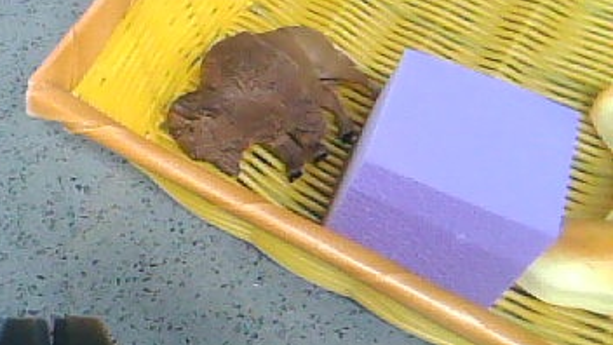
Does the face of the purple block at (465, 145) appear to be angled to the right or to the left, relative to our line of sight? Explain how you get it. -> Normal (right, down, forward): (0.26, -0.59, -0.76)
Result: right
